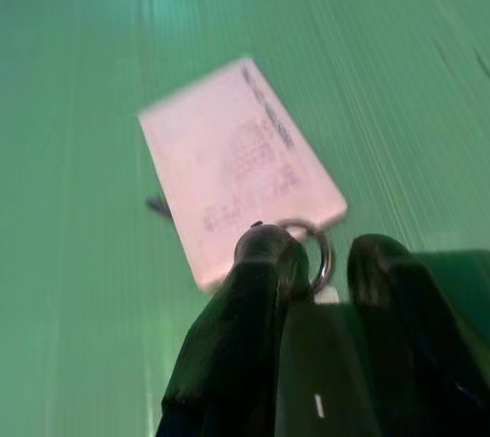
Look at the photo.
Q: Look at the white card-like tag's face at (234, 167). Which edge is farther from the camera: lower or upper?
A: Upper.
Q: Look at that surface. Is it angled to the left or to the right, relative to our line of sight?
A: Left.
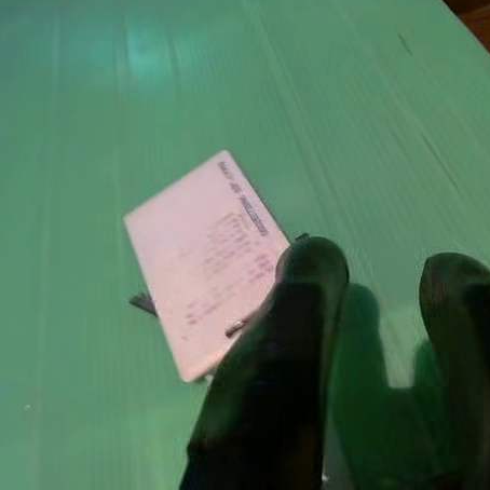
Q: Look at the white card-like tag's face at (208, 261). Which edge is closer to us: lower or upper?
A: Lower.
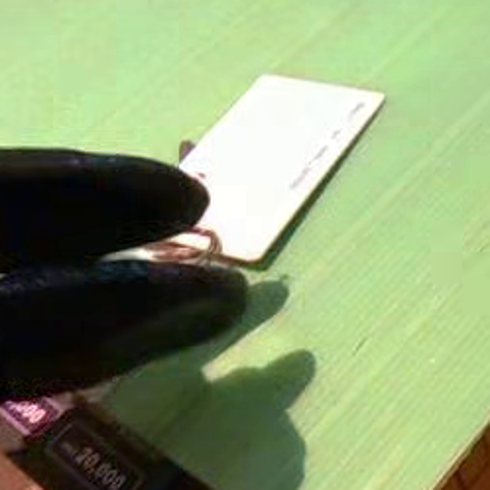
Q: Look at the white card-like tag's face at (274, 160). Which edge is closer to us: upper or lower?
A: Lower.
